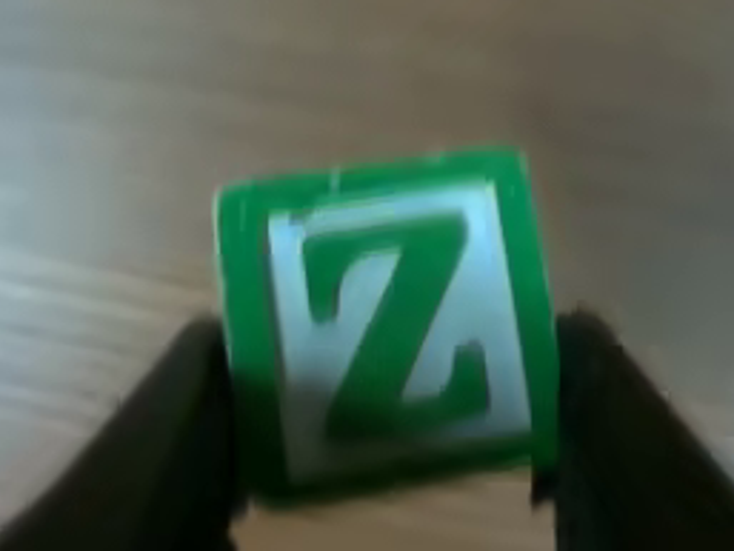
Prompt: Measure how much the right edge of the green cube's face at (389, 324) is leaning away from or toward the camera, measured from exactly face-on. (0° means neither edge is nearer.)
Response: 4° away

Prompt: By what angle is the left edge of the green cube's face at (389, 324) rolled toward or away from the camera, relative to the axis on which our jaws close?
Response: 4° toward

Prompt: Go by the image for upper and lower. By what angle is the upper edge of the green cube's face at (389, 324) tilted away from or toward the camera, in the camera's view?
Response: 4° toward

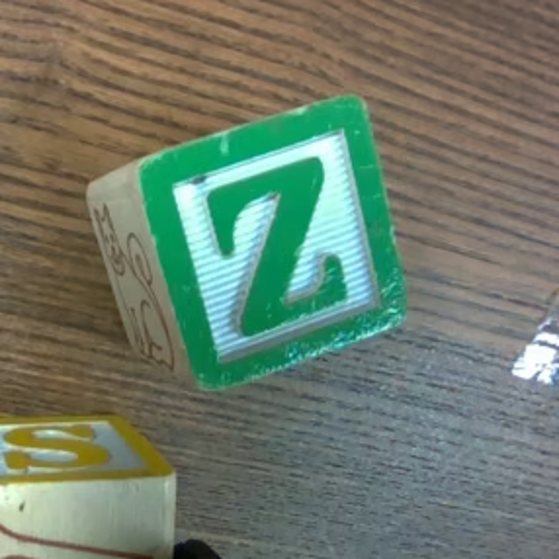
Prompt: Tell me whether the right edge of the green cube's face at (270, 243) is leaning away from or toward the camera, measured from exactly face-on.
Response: Away

